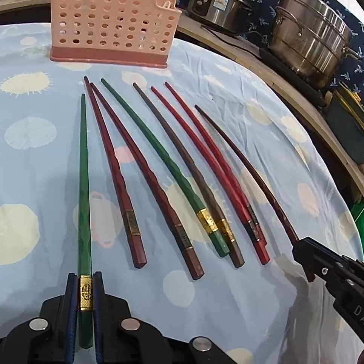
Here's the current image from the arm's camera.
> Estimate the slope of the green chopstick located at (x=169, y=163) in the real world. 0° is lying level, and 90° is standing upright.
0 degrees
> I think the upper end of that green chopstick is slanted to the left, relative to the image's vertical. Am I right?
Yep
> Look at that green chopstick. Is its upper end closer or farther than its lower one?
Farther
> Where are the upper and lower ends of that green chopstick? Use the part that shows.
(x=101, y=78) and (x=225, y=255)
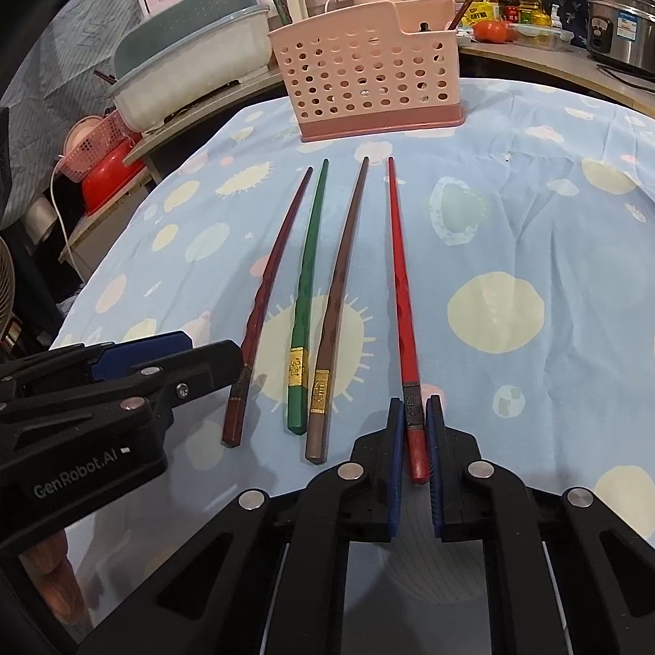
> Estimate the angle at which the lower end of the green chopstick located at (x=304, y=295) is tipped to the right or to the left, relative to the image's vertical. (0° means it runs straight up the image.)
Left by 6 degrees
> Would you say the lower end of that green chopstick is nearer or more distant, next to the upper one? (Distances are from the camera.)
Nearer
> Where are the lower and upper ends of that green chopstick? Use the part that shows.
(x=297, y=434) and (x=326, y=159)
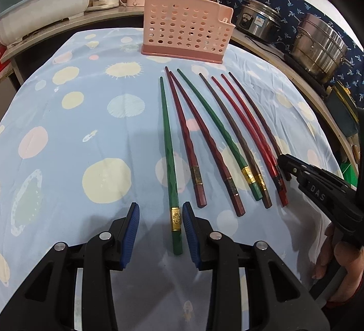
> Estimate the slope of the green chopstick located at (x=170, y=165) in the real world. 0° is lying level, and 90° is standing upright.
1 degree
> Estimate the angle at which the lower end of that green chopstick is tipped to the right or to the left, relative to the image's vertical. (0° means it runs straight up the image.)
Right by 5 degrees
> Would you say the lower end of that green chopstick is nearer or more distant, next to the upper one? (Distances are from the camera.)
Nearer
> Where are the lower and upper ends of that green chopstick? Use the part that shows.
(x=178, y=255) and (x=161, y=77)
